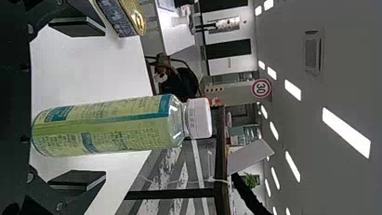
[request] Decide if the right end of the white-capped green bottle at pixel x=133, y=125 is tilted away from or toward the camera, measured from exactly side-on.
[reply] toward the camera
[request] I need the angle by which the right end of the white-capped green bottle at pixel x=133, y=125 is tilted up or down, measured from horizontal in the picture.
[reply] up by 6 degrees
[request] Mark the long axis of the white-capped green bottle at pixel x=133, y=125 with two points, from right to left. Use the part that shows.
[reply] x=211, y=117 and x=32, y=135
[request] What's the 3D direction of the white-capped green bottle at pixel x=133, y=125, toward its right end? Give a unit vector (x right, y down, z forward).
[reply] x=0.99, y=-0.10, z=-0.11
